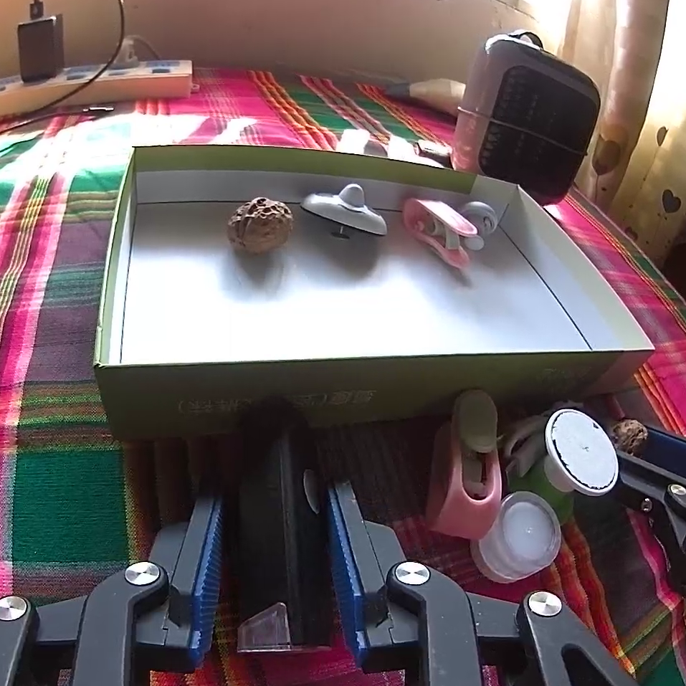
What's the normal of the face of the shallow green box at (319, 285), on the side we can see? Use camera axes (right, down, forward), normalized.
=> [0.27, -0.65, -0.71]
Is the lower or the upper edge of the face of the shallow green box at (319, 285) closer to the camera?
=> The lower edge.
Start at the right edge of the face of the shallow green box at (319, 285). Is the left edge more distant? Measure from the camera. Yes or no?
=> No.
